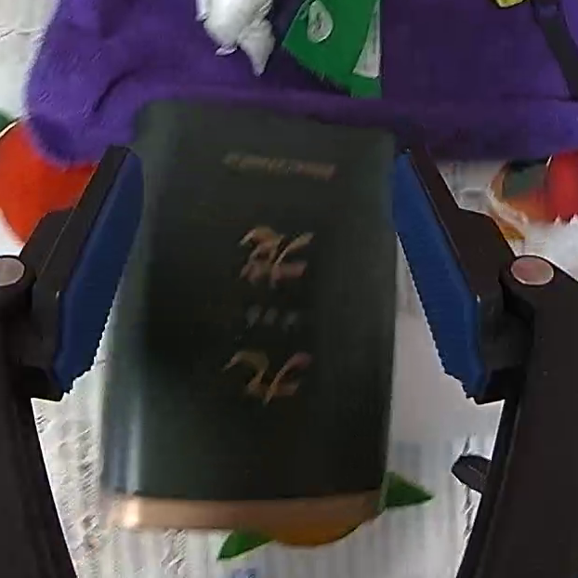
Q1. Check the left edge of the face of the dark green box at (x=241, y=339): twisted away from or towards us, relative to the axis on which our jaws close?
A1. towards us

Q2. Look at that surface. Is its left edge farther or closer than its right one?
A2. closer

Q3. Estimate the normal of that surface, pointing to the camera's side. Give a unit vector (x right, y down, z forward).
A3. x=0.30, y=-0.02, z=-0.96

